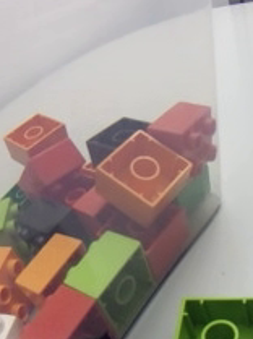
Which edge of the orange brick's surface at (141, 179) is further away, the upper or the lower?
the lower edge

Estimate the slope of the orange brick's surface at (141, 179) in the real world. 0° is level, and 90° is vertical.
86 deg

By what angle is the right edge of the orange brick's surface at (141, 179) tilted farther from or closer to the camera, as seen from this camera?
farther from the camera by 53 deg

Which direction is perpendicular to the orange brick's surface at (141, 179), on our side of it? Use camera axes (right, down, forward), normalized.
x=0.76, y=0.17, z=-0.63

